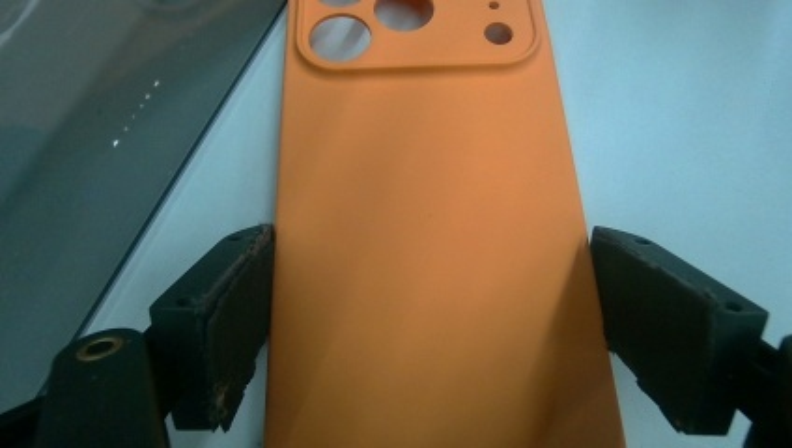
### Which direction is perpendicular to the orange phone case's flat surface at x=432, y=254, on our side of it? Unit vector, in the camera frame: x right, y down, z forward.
(-0.01, -0.31, -0.95)

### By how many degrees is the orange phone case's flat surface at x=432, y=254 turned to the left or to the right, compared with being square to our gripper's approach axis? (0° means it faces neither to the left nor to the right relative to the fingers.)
0 degrees

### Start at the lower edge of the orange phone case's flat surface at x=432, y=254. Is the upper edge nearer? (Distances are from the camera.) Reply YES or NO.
NO

